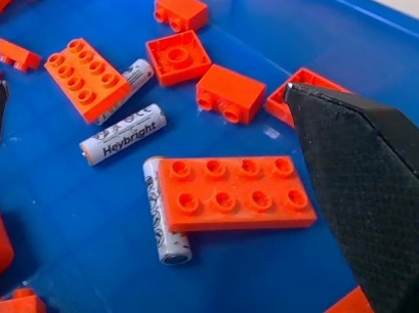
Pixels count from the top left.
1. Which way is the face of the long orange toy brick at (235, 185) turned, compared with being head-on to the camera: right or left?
right
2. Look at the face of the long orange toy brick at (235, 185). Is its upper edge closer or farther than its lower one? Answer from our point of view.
farther
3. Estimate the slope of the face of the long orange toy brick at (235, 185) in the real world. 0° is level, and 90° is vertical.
7°
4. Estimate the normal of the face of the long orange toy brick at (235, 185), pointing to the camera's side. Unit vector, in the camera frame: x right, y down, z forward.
x=0.15, y=-0.51, z=-0.84
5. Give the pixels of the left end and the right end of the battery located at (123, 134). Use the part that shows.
(84, 155) and (162, 113)
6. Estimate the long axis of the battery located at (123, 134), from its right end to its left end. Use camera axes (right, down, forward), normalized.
x=-0.81, y=0.50, z=-0.31
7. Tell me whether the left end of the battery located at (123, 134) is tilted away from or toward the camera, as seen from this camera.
toward
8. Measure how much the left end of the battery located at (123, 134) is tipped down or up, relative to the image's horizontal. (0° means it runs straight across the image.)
29° down
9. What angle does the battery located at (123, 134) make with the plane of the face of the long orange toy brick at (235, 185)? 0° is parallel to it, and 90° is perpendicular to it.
7°
